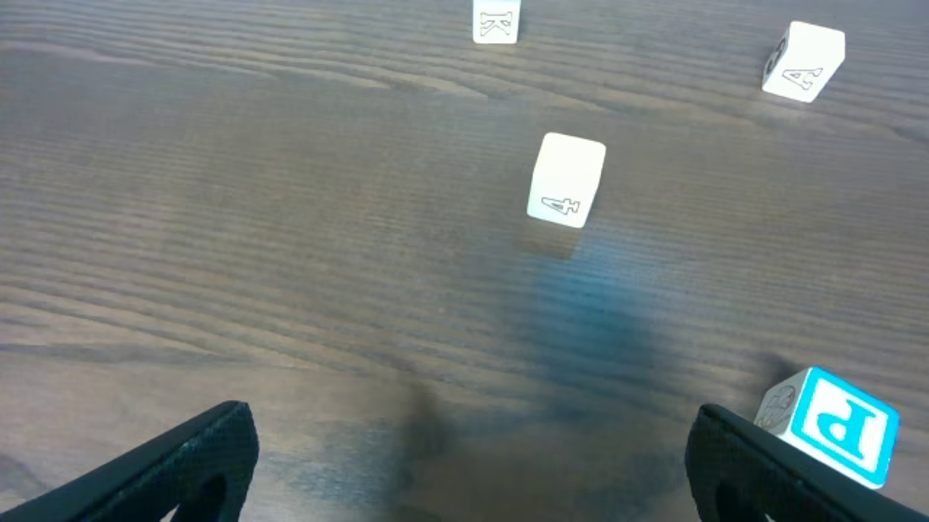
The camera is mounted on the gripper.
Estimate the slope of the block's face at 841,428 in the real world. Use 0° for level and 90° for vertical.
1 degree.

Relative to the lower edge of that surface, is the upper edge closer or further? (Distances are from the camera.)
Further.

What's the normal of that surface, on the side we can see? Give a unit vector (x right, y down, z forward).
x=-0.02, y=-0.52, z=-0.85

